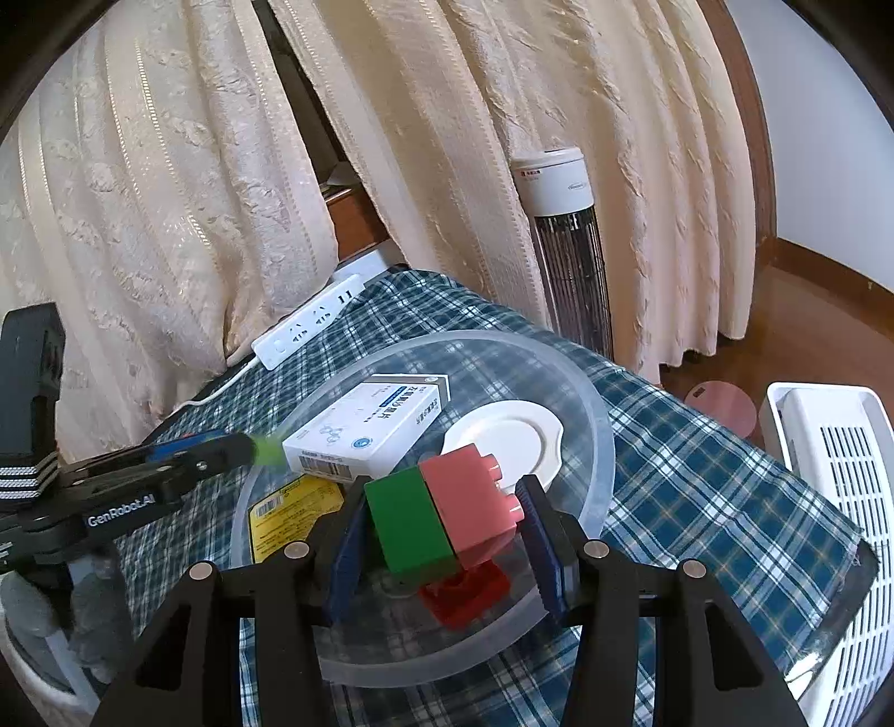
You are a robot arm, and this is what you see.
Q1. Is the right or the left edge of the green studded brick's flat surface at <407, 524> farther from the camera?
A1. The left edge

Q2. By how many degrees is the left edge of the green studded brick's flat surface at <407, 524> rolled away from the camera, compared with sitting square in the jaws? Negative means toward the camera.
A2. 5

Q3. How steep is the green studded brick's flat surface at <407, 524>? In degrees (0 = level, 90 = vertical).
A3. 19 degrees

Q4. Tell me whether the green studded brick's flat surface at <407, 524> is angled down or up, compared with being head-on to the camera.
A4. Up

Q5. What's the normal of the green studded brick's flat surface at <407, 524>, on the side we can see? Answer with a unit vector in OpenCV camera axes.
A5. [-0.09, -0.70, -0.71]

